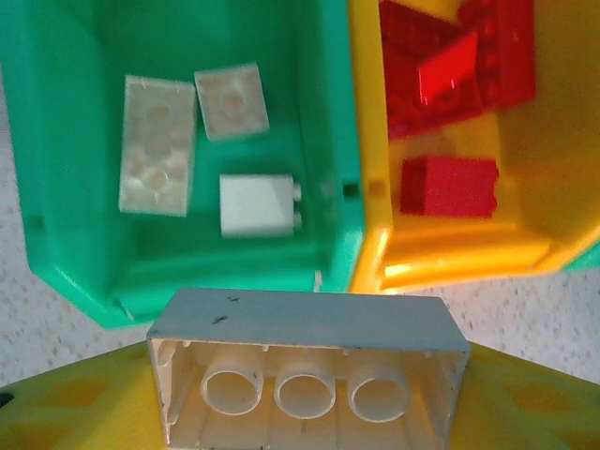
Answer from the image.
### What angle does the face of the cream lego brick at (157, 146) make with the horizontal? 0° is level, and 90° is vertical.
4 degrees

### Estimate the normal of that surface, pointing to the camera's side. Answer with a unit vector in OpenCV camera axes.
(0.16, 0.06, -0.98)

